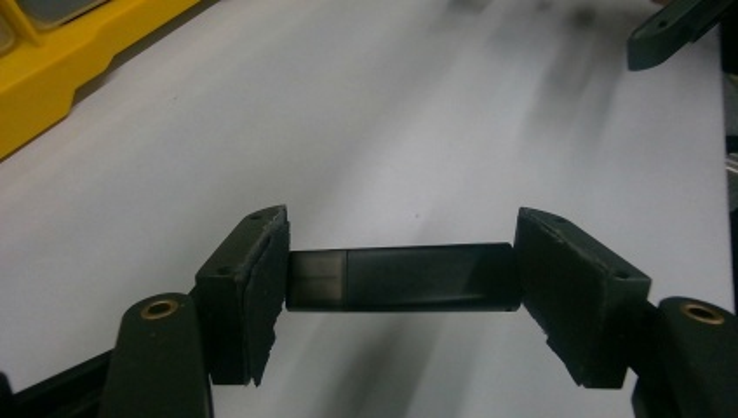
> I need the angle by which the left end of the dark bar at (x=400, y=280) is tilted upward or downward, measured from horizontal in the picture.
1 degree down
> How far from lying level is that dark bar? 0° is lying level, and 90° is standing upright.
8 degrees
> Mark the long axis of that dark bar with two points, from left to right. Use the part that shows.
(x=286, y=282) and (x=517, y=278)
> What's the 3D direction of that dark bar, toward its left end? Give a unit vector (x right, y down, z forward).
[-1.00, 0.02, 0.01]
